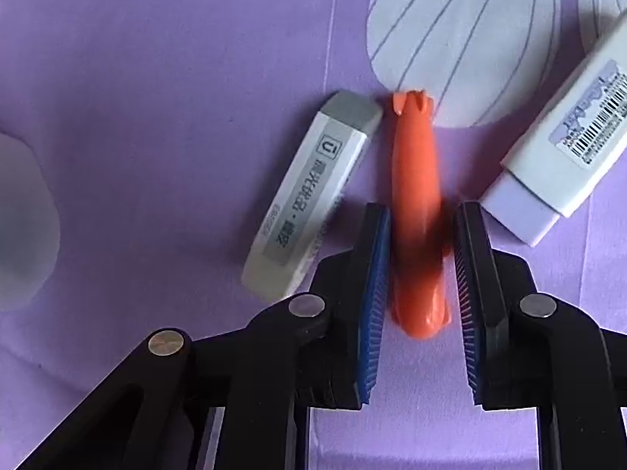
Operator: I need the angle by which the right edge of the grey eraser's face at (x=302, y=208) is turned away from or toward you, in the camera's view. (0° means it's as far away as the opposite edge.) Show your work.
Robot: Normal (right, down, forward): [-0.27, 0.03, -0.96]
Result: 17 deg toward me
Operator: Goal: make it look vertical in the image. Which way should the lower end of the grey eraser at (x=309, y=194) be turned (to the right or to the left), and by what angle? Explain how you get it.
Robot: Ends: lower (x=261, y=299); upper (x=360, y=89)
Result: Turn it 25 deg to the right
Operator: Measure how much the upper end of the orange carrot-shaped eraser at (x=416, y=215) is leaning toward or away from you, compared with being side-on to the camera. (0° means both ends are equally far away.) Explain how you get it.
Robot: Ends: upper (x=410, y=90); lower (x=423, y=340)
Axis, lower to upper (right, down, forward): [-0.01, -1.00, 0.03]
Result: 4 deg away from me
